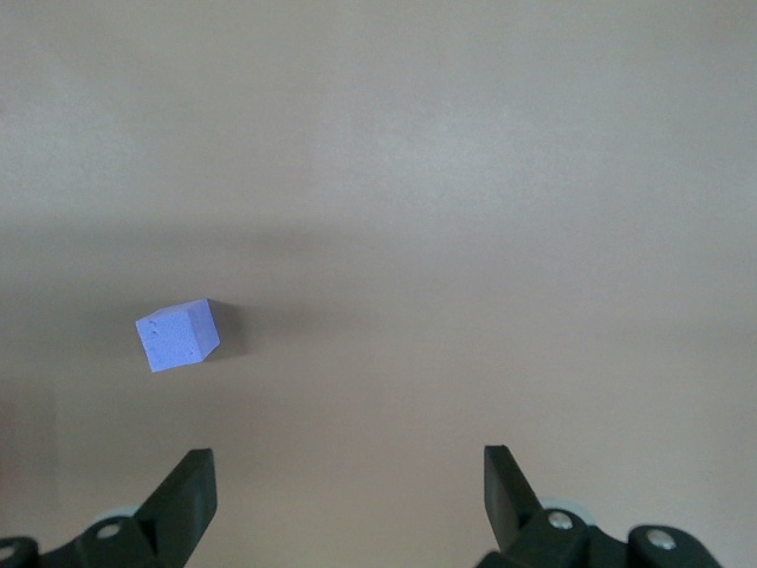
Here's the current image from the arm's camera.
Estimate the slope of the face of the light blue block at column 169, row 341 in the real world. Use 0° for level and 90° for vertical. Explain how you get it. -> Normal (right, down, forward): (0.02, 0.20, -0.98)
Up: (0.02, 0.20, -0.98)
Result: 0 deg
